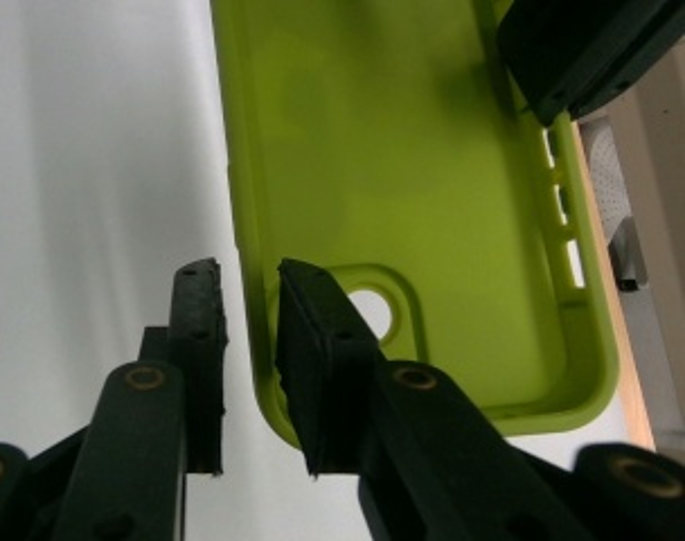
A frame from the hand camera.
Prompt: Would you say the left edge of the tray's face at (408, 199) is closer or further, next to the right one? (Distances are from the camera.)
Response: Closer.

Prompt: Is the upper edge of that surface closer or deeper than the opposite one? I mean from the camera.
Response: Deeper.

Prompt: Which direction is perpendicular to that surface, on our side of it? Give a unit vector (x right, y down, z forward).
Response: x=0.22, y=-0.12, z=-0.97

